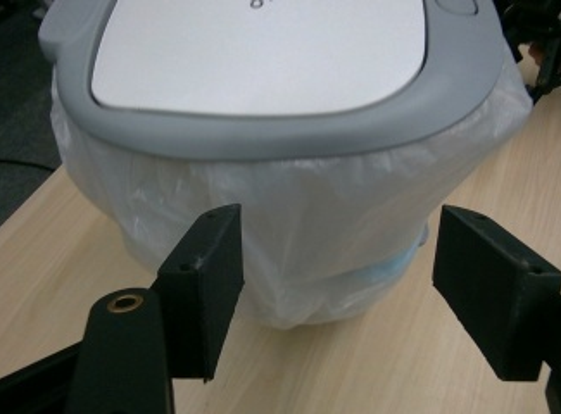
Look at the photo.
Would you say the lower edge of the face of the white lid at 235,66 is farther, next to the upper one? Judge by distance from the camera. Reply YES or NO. NO
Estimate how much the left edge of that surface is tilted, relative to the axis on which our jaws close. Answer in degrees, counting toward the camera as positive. -3
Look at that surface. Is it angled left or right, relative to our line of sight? left
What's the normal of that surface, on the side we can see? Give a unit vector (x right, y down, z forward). x=-0.11, y=-0.50, z=-0.86
